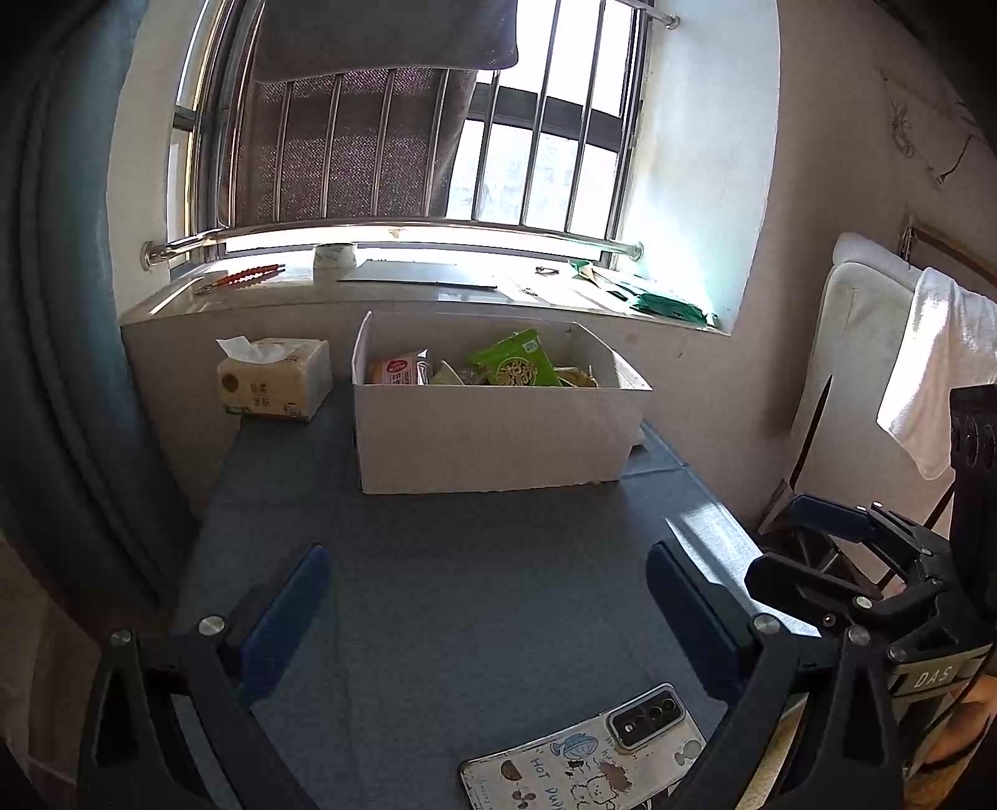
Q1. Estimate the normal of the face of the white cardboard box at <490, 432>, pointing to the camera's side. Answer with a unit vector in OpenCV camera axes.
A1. [0.24, 0.51, -0.83]

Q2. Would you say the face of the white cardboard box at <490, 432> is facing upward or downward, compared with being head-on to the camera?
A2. Down.

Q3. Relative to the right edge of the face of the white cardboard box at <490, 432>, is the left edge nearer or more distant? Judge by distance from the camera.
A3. Nearer.

